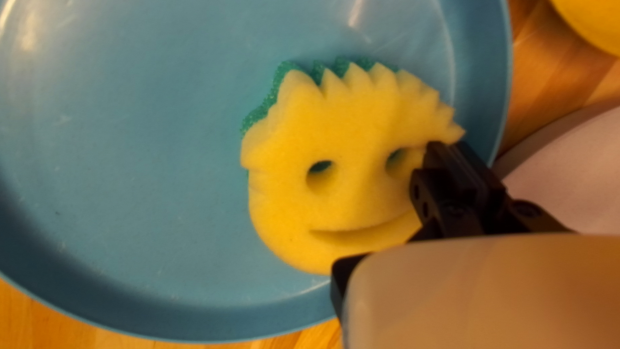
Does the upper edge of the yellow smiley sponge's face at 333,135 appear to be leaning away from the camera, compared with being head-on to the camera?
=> no
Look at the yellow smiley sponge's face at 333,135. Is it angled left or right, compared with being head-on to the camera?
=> right
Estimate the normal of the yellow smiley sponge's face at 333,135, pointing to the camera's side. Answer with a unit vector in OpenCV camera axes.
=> [0.22, 0.46, -0.86]
